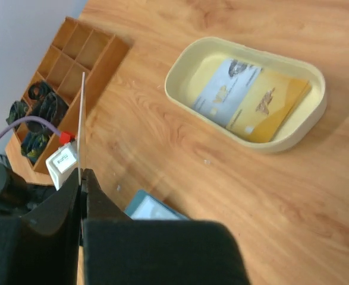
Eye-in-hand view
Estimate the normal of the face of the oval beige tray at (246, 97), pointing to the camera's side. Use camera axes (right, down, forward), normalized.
x=-0.49, y=-0.28, z=-0.83

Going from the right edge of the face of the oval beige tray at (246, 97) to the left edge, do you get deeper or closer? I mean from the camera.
deeper

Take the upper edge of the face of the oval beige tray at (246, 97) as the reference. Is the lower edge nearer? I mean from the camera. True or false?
true

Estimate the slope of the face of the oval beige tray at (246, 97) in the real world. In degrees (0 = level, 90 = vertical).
0°

